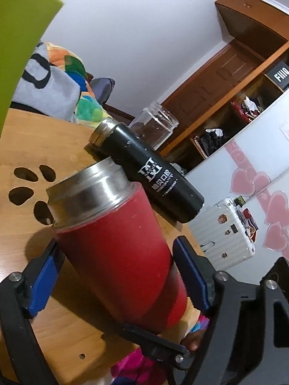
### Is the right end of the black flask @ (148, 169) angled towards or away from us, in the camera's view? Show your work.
Ends: right (194, 216); left (99, 123)
Axis, left to right (right, down, forward): x=0.70, y=0.66, z=0.29
Result: Away

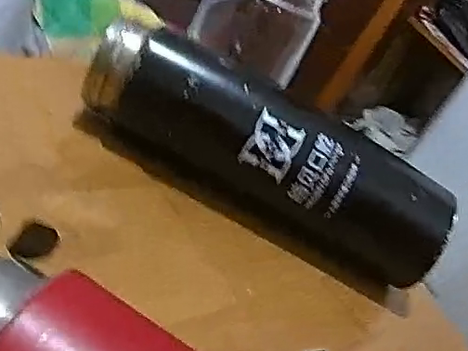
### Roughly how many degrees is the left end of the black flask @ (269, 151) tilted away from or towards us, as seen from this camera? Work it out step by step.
Ends: left (93, 53); right (437, 258)
Axis, right to left (right, down, forward): x=-0.86, y=-0.49, z=-0.12
Result: 10 deg towards

